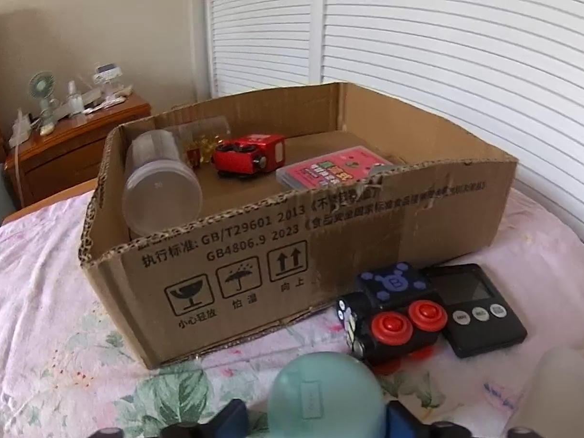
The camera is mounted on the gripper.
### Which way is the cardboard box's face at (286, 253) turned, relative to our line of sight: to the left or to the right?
right

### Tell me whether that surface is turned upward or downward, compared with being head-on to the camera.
down

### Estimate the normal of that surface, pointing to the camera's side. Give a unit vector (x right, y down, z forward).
(0.39, 0.48, -0.79)

